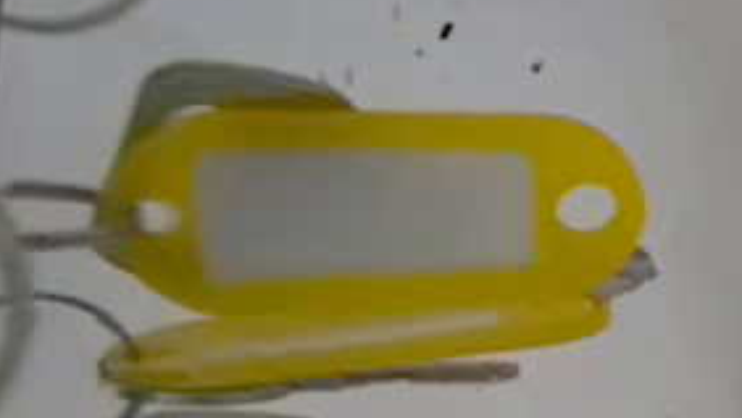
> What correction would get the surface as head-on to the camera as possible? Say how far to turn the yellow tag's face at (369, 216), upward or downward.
0 degrees
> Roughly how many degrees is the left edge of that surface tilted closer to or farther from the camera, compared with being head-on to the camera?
4 degrees closer
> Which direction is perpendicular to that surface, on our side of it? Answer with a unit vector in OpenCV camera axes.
(0.07, 0.00, -1.00)
